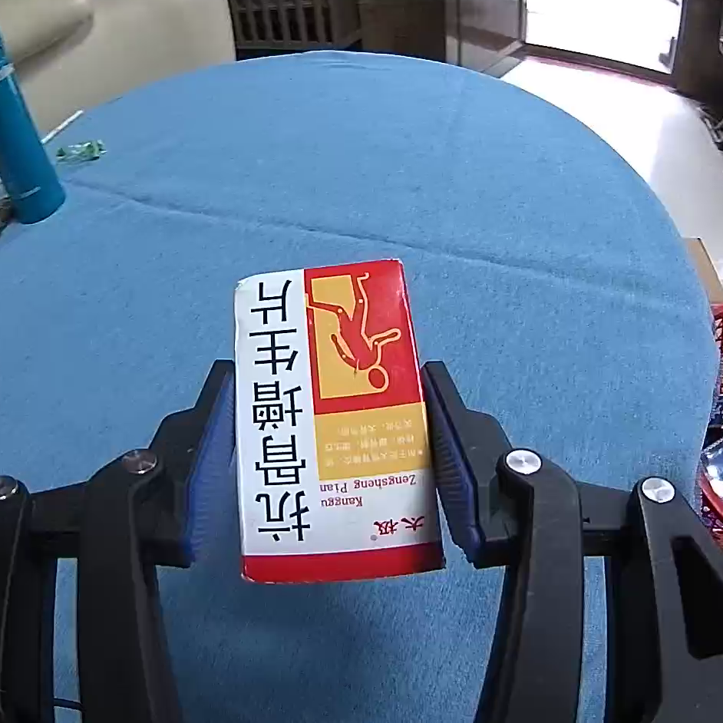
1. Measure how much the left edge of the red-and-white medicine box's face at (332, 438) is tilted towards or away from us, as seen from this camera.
Away by 4°.
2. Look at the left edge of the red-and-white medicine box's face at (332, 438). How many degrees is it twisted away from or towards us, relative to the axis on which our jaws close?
Away by 5°.
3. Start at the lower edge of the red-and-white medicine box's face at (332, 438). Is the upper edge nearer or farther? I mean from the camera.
Farther.
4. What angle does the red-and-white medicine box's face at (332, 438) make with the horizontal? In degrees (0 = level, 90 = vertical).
14°.
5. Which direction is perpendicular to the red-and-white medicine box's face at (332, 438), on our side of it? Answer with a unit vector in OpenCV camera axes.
[-0.01, -0.36, -0.93]
